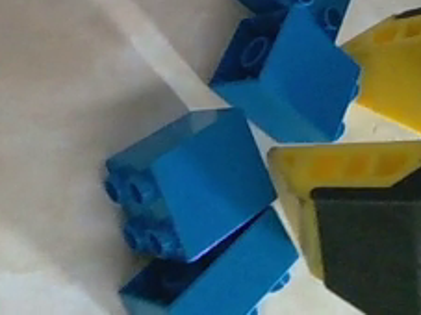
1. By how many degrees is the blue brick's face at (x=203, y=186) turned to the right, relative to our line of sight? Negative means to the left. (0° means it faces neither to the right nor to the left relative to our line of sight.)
30
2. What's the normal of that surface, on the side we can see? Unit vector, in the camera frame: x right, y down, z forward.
(0.51, -0.03, -0.86)
